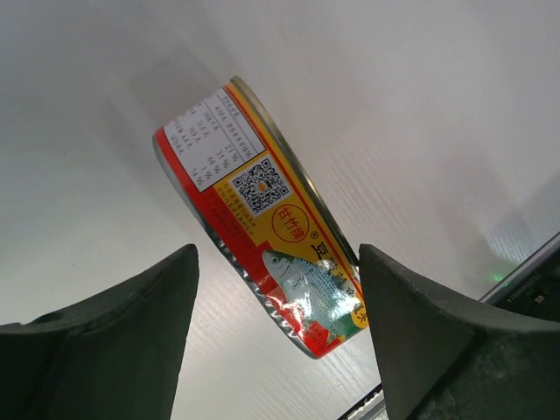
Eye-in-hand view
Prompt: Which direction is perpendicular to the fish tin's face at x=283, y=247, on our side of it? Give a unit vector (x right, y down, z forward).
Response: x=0.16, y=0.20, z=-0.97

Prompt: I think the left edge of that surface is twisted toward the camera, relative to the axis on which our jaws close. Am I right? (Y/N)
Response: Y

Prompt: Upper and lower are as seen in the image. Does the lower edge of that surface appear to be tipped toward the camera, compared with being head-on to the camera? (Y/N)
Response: N

